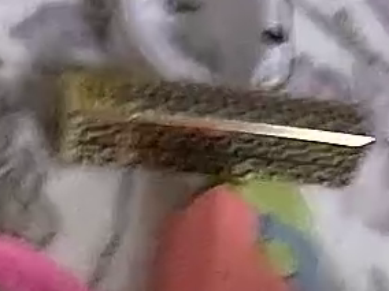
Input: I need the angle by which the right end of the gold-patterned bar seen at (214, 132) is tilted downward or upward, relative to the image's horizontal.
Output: Downward by 7°
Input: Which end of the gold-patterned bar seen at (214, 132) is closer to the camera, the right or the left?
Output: The left end
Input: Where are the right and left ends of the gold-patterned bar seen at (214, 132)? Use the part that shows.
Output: (372, 155) and (55, 117)
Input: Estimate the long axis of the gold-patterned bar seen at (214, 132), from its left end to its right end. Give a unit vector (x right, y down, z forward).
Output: x=0.96, y=0.09, z=0.26
